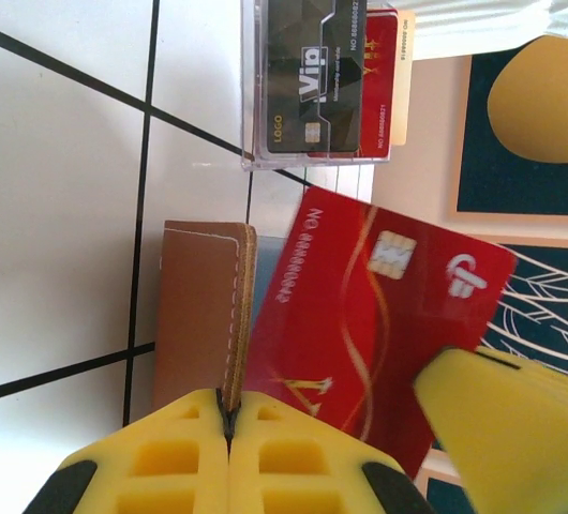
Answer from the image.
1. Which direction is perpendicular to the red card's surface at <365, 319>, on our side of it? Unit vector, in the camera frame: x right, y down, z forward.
x=-0.08, y=0.11, z=-0.99
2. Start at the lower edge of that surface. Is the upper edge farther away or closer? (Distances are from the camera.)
closer
